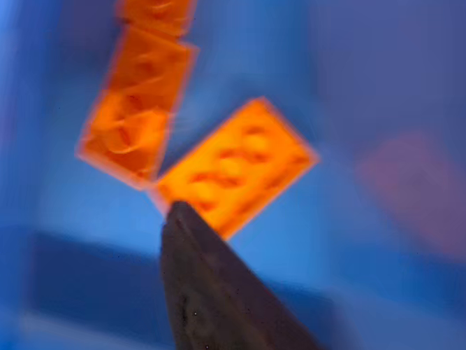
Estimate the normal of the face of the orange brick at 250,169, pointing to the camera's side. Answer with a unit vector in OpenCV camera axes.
x=0.19, y=-0.03, z=-0.98
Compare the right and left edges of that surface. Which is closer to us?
Left
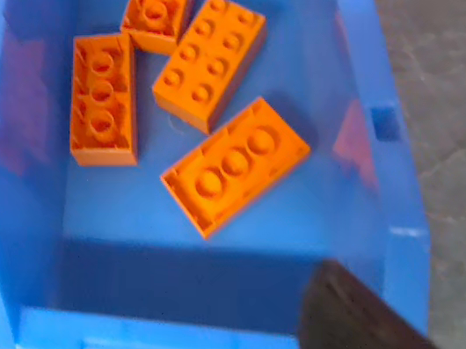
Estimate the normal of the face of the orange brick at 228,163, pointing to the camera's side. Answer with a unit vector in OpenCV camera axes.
x=-0.04, y=-0.28, z=-0.96
